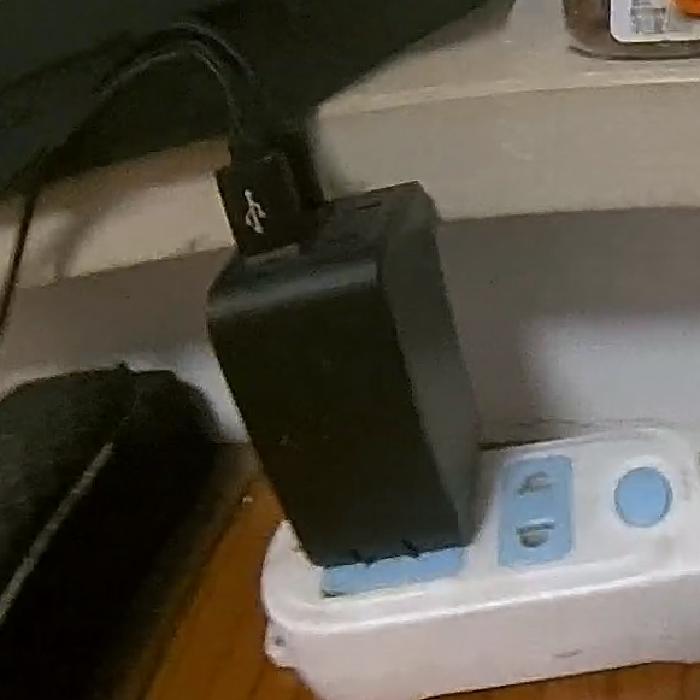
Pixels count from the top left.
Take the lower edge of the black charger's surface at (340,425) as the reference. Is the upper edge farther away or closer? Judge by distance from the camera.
Closer.
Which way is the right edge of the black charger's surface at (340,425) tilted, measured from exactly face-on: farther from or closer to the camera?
Closer.
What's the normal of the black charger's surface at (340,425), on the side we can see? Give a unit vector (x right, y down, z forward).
[-0.21, 0.52, -0.83]
